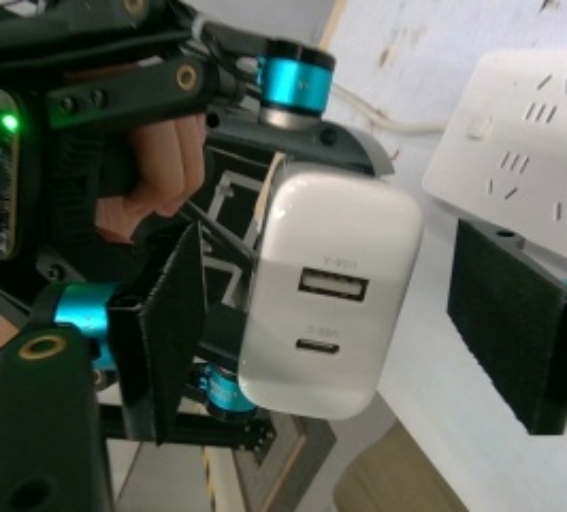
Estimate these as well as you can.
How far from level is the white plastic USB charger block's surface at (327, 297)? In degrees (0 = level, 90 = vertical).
63 deg

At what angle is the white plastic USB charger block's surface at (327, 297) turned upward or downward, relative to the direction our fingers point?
upward by 1 deg

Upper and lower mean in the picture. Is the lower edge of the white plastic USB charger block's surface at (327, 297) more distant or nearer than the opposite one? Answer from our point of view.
more distant

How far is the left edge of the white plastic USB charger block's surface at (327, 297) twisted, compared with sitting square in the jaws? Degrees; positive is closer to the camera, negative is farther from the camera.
-8

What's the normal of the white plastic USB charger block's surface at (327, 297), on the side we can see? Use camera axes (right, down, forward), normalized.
(-0.14, 0.29, -0.95)

